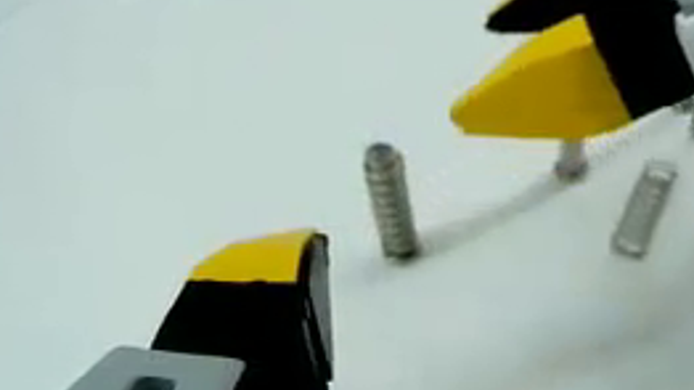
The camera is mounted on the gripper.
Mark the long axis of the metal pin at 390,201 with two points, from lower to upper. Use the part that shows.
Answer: 403,259 and 379,143
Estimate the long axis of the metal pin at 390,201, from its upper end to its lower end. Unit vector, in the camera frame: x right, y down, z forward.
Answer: (0.17, 0.71, 0.69)
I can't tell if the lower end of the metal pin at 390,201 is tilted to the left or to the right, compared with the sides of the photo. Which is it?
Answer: To the right.
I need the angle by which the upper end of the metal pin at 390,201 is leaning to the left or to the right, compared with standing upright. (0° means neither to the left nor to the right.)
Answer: 2 degrees to the right.
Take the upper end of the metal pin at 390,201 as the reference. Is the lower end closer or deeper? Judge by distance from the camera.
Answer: Deeper.
